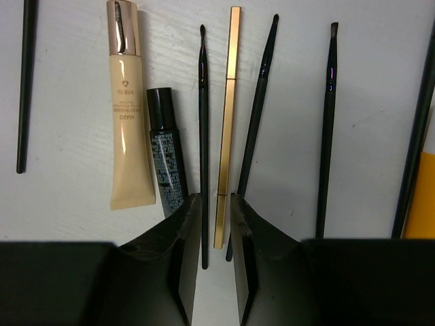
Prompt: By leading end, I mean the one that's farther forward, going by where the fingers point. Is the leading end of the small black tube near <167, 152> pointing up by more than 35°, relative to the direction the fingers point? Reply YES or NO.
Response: YES

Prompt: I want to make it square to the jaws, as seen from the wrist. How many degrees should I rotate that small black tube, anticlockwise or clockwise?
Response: Turn it 7° clockwise.

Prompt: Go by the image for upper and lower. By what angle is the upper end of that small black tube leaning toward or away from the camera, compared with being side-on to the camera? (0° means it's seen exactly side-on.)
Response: 8° toward.

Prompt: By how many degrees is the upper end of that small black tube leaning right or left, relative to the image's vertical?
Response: 8° left.

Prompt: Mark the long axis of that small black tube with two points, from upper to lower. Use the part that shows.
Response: <158, 88> and <176, 215>

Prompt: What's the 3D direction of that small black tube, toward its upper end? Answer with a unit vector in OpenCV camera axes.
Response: [-0.11, -0.98, -0.19]

